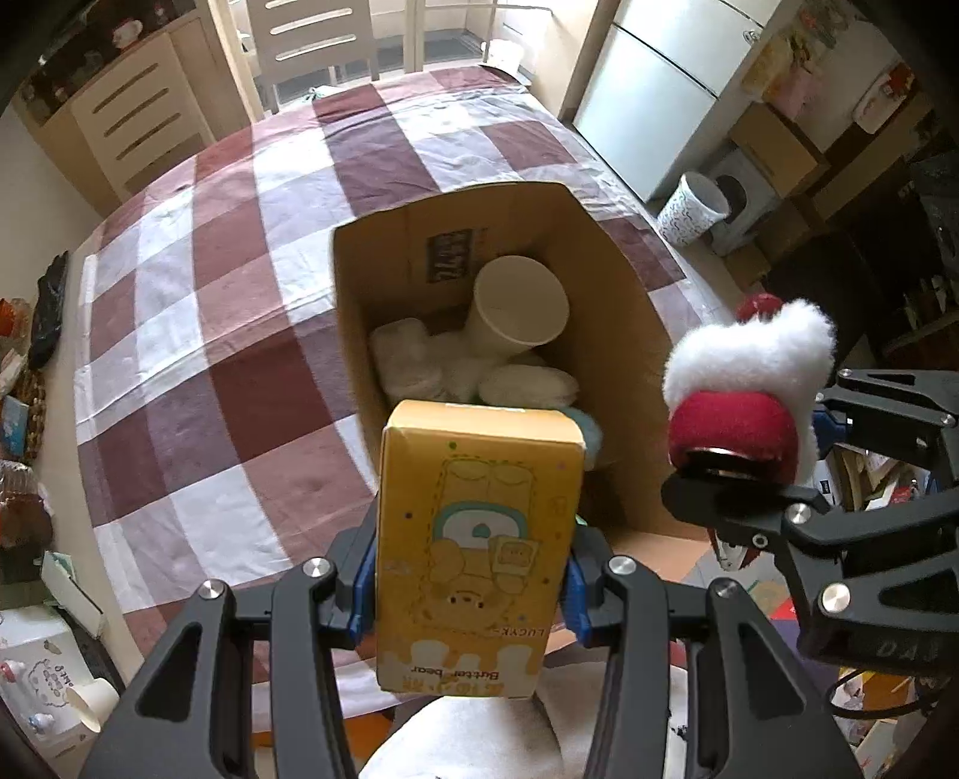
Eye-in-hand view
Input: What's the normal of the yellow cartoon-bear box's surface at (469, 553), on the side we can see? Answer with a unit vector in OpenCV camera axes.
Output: [0.06, -0.02, -1.00]
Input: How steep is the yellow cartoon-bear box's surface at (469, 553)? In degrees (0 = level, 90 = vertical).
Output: 13 degrees
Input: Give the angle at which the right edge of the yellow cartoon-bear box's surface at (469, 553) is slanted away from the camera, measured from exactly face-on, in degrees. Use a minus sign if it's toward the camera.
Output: 2
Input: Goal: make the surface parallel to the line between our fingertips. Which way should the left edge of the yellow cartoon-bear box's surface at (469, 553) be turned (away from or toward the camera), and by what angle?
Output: Turn it 1 degree away from the camera
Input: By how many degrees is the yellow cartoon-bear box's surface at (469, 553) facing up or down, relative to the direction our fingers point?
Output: 15 degrees up
